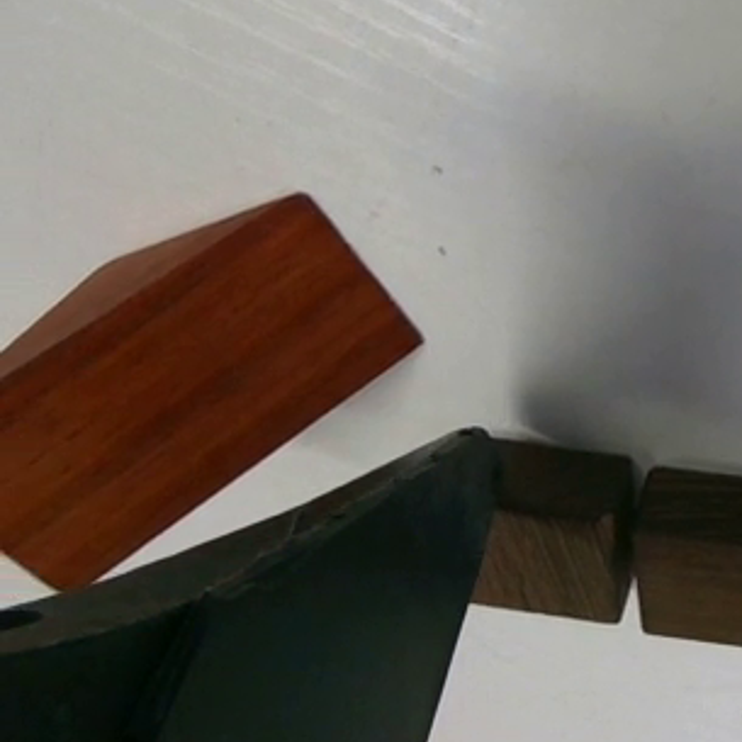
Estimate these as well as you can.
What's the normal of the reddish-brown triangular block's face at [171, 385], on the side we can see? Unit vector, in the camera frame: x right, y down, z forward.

[0.14, 0.24, -0.96]

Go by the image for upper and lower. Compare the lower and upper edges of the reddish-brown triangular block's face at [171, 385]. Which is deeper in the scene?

the lower edge

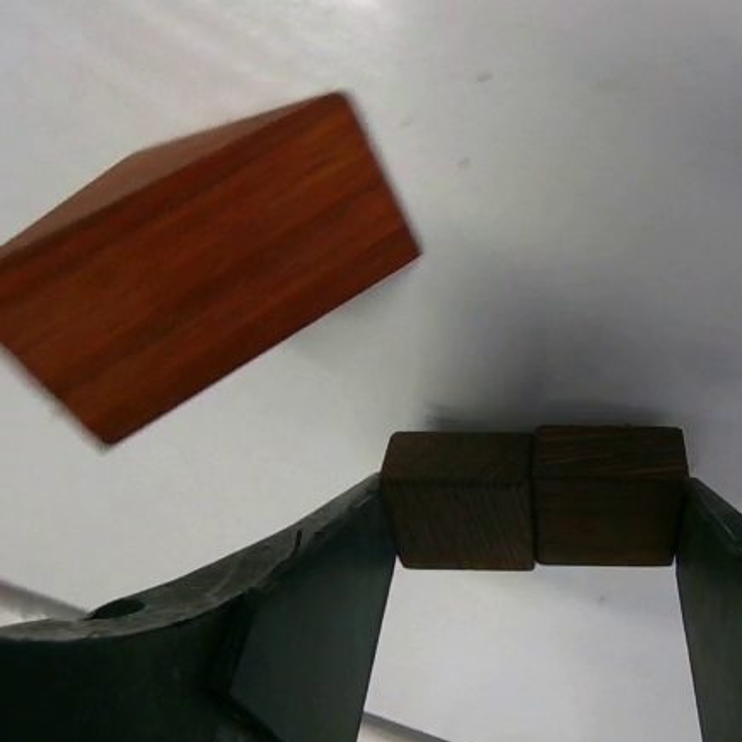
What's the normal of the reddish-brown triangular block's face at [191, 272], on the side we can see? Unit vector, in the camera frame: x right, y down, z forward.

[0.36, 0.28, -0.89]

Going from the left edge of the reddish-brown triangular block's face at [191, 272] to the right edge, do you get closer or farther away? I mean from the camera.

farther away

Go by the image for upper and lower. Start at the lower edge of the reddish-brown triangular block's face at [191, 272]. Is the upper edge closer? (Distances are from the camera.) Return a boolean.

true

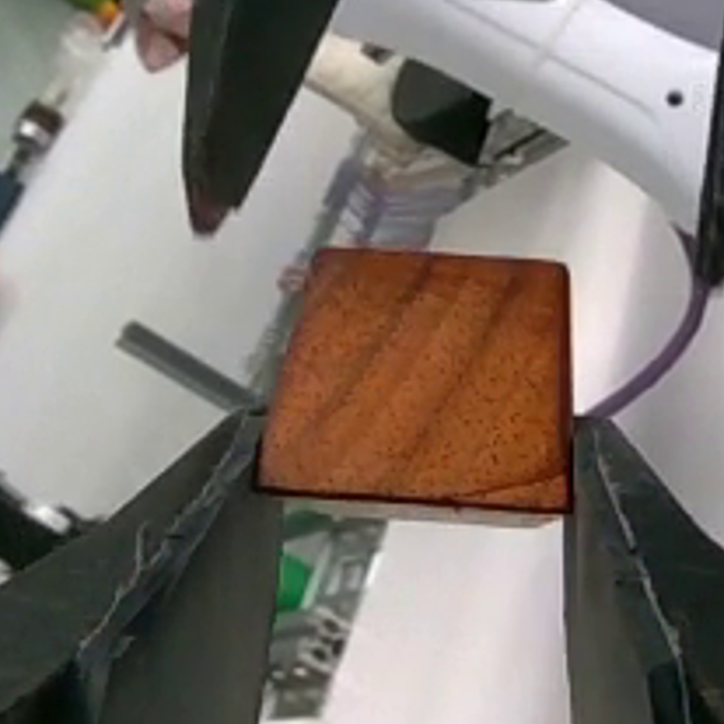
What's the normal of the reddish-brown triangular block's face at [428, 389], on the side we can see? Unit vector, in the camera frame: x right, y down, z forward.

[-0.04, -0.78, -0.62]

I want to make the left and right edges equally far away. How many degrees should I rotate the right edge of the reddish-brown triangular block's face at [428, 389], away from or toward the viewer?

turn it away from the viewer by 2°

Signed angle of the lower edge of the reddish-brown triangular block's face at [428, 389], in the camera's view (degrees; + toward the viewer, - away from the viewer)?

50

